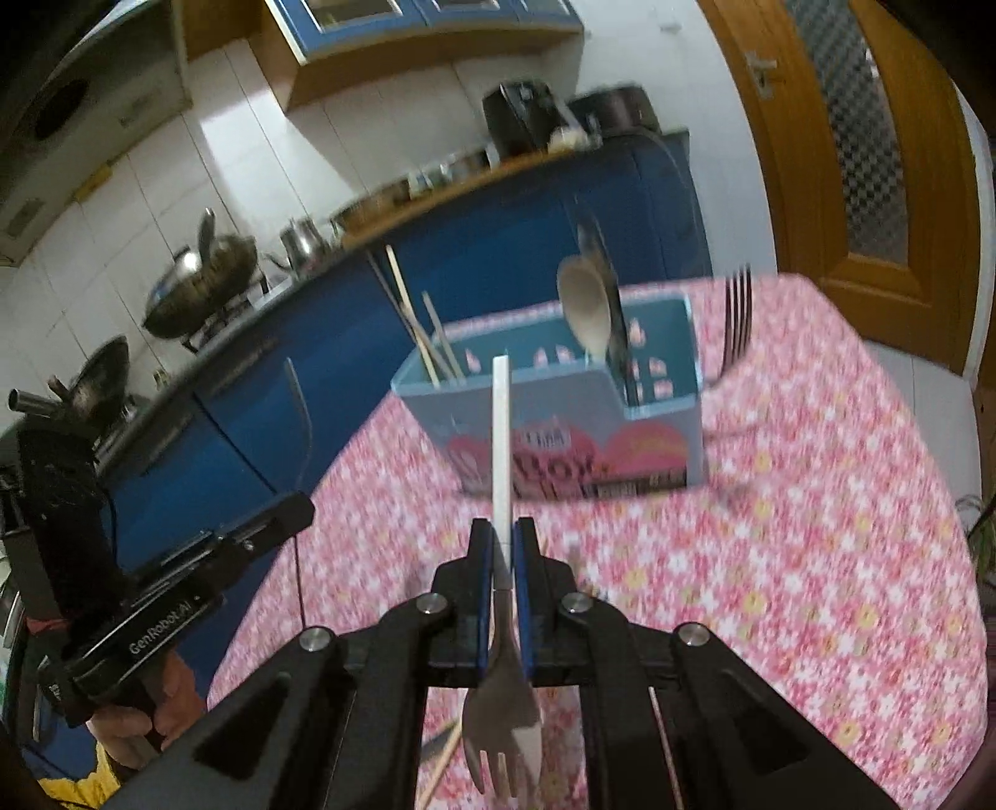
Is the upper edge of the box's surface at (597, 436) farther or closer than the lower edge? Closer.
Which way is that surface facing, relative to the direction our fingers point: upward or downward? Down.
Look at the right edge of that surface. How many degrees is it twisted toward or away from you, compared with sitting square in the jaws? Toward by 13°.
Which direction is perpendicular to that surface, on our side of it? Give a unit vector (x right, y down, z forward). x=-0.22, y=0.67, z=-0.71
